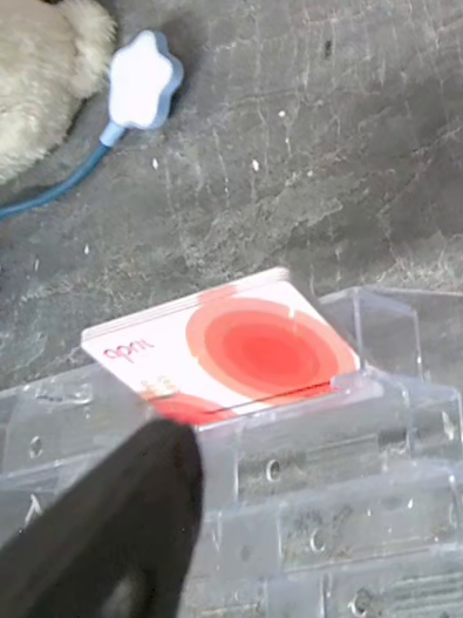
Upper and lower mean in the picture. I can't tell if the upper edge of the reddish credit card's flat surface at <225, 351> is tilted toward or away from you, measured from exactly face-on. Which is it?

Toward.

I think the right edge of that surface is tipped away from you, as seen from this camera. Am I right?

No.

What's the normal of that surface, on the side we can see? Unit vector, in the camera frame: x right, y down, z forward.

x=-0.41, y=0.73, z=-0.55

